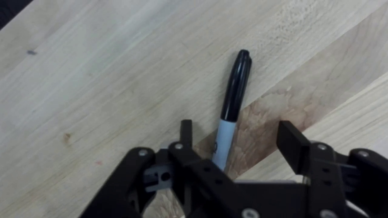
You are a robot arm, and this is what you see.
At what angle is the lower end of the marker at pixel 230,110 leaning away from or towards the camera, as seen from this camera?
away from the camera by 7 deg
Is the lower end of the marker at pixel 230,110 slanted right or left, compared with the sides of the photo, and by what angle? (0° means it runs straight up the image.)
left by 13 deg
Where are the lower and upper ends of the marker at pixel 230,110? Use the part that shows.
216,168 and 245,49
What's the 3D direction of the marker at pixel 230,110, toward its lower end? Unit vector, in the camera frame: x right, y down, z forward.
[-0.21, 0.97, 0.15]
